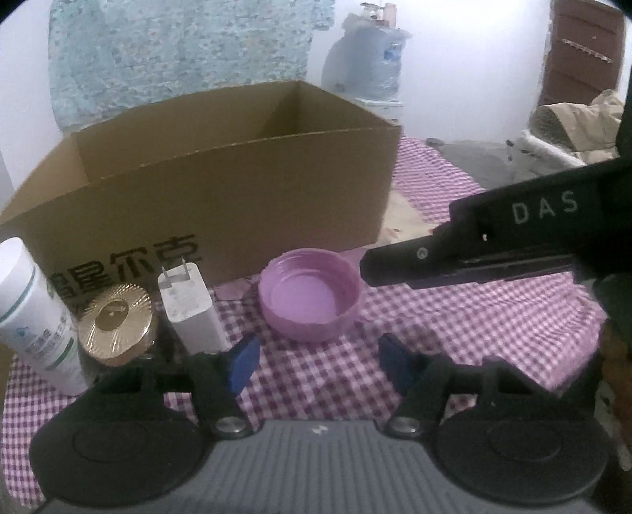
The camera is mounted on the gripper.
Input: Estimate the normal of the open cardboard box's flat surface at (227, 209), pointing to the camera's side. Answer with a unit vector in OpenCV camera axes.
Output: [0.40, 0.62, -0.67]
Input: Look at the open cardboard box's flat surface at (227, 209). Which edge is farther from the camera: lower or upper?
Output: The lower edge.
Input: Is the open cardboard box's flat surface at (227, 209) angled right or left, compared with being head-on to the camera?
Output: Right.
